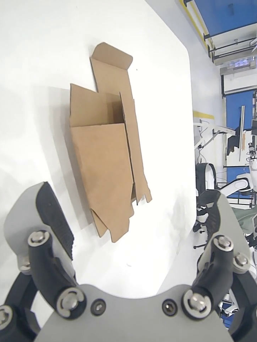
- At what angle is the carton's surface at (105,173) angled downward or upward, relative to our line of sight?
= 1 degree downward
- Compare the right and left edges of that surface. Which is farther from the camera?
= The right edge
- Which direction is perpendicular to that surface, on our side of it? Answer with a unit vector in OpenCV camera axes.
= (0.81, 0.01, -0.59)
